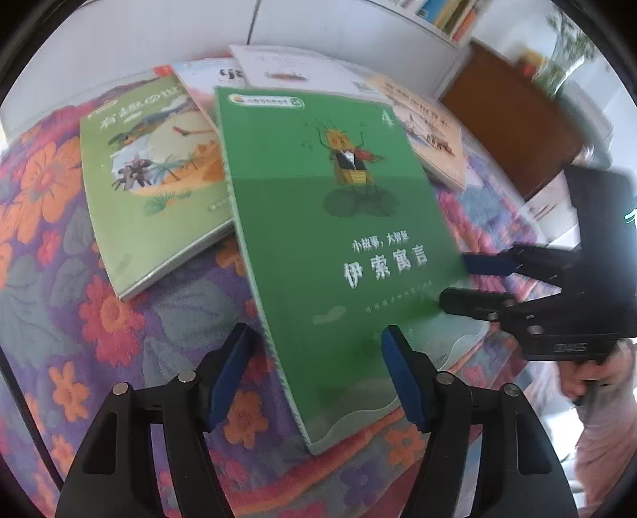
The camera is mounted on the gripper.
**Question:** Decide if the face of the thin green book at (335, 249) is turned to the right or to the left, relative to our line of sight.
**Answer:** to the right

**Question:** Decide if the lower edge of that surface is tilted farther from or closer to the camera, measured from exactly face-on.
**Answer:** closer to the camera

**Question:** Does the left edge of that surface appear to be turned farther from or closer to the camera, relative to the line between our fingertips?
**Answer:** closer to the camera

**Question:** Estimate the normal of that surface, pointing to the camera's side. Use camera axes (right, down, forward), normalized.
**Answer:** (0.40, -0.29, -0.87)

